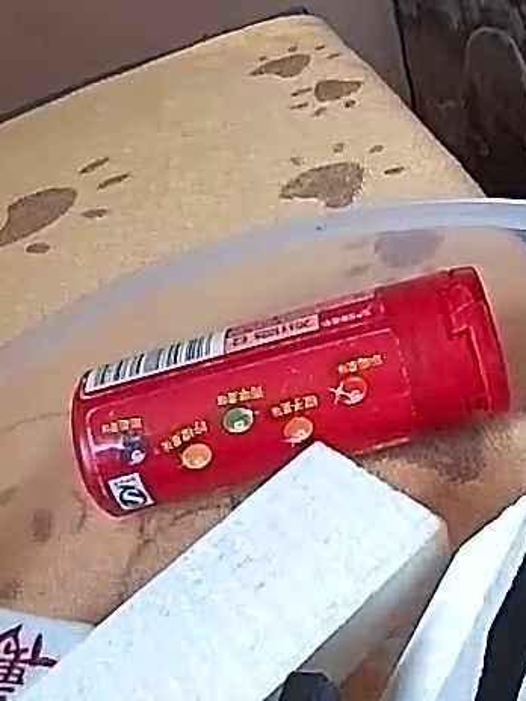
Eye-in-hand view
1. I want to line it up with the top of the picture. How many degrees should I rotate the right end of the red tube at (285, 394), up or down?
Turn it down by 16°
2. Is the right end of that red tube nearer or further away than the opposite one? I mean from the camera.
Nearer
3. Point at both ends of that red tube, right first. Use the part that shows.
(498, 336) and (74, 456)
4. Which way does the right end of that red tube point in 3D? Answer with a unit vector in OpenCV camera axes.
(0.95, -0.27, -0.16)
